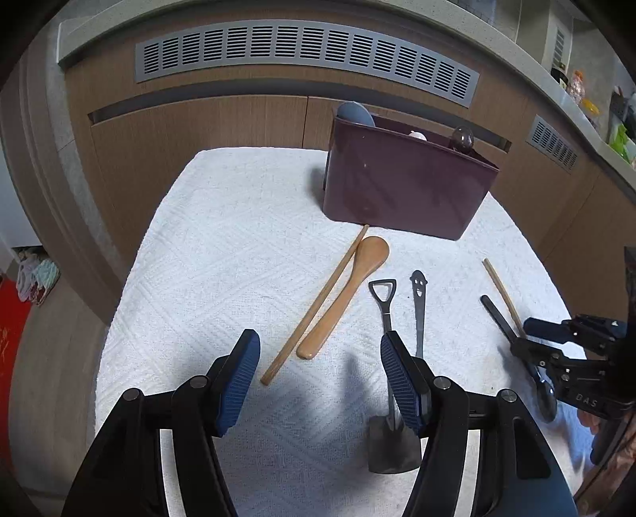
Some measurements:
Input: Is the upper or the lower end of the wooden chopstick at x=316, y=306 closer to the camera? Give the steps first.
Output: Ends: upper x=366, y=226; lower x=263, y=384
Axis, lower to upper (right, down, forward): x=0.47, y=-0.62, z=0.63
Result: lower
